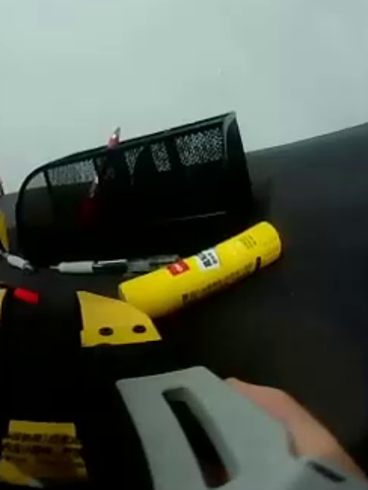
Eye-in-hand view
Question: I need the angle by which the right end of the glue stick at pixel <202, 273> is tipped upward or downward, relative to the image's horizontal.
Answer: 24° upward

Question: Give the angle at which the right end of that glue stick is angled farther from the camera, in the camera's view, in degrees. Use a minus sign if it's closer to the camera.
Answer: 23

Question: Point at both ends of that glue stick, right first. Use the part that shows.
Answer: <278, 234> and <122, 305>

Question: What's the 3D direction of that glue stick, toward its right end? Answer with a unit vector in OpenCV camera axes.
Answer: x=0.88, y=-0.33, z=0.34

